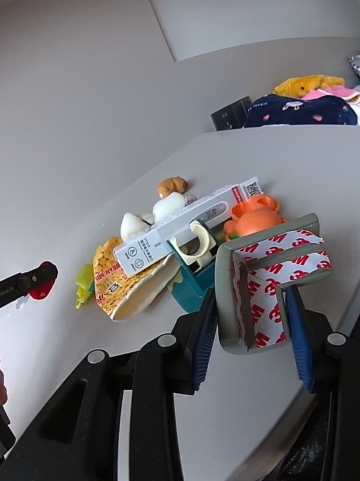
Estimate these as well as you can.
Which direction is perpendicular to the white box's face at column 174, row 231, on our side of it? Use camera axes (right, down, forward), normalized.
(0.27, 0.08, -0.96)

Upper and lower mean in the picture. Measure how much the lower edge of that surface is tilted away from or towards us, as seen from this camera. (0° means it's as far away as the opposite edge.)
3° away from us

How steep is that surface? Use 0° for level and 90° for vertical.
71°

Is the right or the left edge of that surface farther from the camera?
the right edge

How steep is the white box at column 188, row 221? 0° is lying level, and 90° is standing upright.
8°

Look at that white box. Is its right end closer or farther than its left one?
farther

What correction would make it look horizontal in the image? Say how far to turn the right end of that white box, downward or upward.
turn it 31° downward

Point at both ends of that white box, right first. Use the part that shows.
column 258, row 180 and column 119, row 264

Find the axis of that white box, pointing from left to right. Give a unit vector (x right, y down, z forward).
(0.83, -0.52, 0.20)

